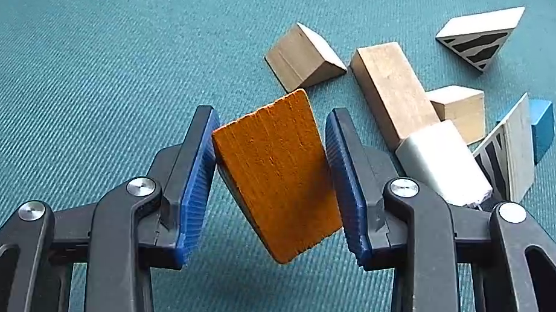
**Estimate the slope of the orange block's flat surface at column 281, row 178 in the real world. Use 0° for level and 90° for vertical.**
51°

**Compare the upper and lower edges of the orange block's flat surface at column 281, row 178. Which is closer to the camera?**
Upper

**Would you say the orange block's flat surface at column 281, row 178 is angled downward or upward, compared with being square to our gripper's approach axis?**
Up

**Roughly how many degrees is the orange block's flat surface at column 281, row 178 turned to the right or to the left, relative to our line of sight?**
Right by 24°

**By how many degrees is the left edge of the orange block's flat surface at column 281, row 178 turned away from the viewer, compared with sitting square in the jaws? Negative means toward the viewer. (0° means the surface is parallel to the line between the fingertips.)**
-19

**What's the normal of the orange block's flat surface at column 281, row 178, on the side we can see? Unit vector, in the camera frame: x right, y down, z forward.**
x=0.35, y=0.39, z=-0.85

